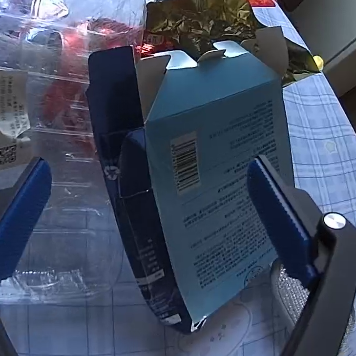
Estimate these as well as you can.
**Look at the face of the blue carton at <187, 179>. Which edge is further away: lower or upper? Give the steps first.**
Normal (right, down, forward): x=0.57, y=0.21, z=-0.80
Result: Lower.

